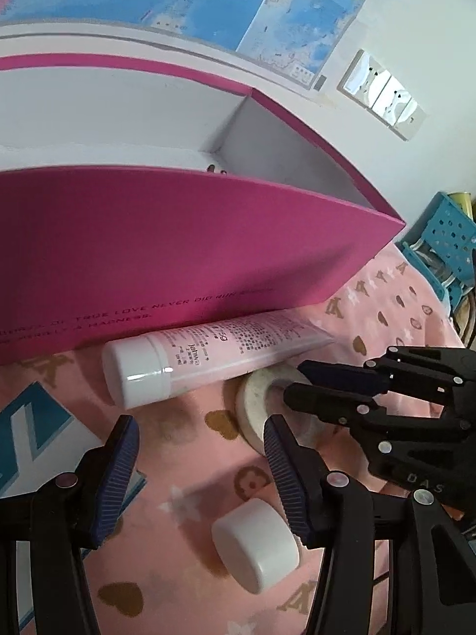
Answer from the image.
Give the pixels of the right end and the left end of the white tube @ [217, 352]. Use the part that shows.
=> [328, 322] and [106, 380]
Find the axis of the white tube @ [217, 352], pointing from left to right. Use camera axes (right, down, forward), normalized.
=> x=0.73, y=-0.13, z=0.67
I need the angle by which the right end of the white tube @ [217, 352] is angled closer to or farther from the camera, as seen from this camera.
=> 43° farther from the camera
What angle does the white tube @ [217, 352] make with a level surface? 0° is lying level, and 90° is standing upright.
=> 4°
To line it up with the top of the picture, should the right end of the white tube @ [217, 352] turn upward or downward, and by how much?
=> turn it 15° downward
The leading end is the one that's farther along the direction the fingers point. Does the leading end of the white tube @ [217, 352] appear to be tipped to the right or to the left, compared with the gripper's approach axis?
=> to the right
